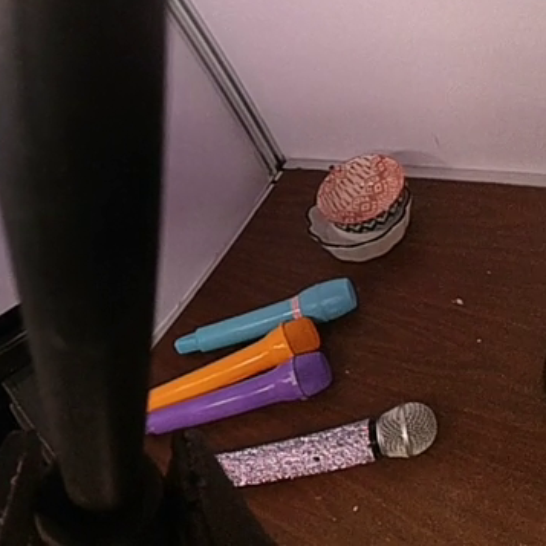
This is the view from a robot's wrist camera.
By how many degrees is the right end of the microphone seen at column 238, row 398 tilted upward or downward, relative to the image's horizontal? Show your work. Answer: Ends: right column 329, row 366; left column 145, row 425
Result: Upward by 18°.
